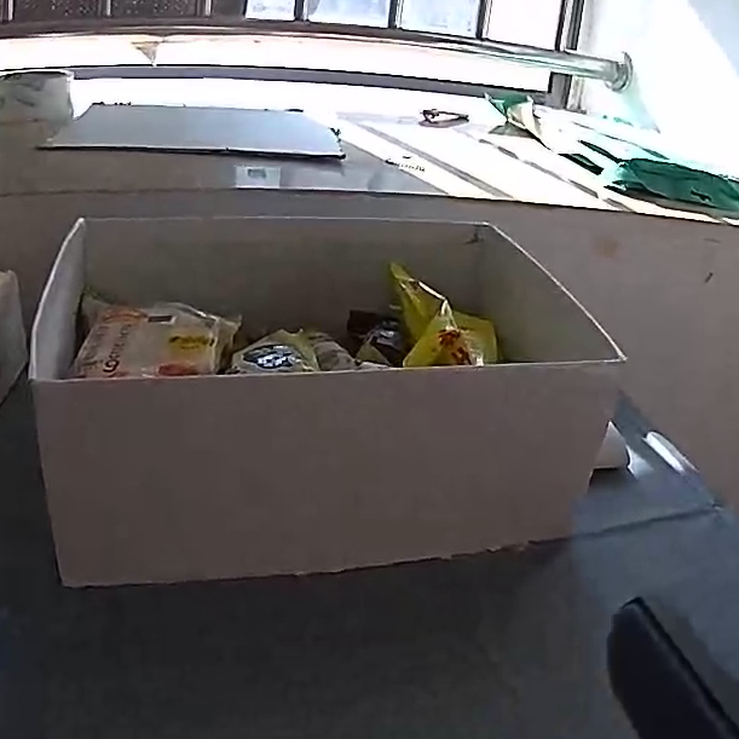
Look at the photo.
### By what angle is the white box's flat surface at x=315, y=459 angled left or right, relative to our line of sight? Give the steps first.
Normal (right, down, forward): (0.29, 0.51, -0.81)
Result: Right by 17°.

